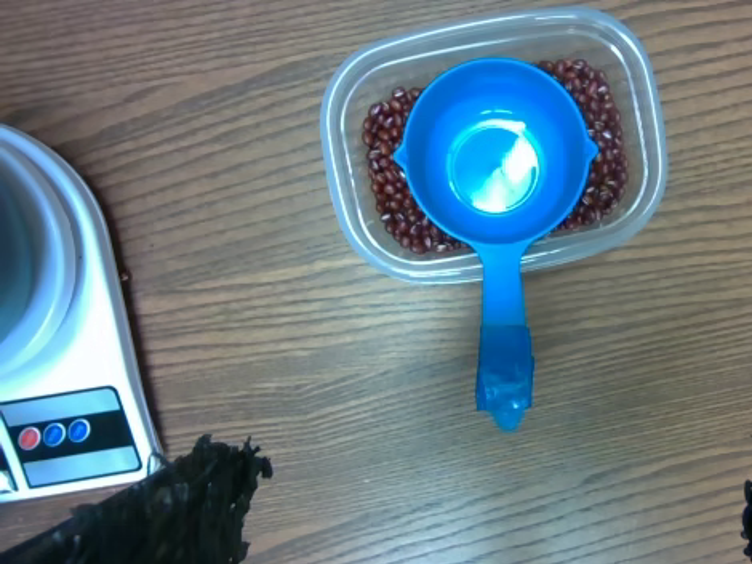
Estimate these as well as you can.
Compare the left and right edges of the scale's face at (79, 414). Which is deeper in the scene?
Left
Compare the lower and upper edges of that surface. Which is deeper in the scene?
Lower
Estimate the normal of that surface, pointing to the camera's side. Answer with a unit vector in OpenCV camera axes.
(-0.19, 0.18, -0.96)
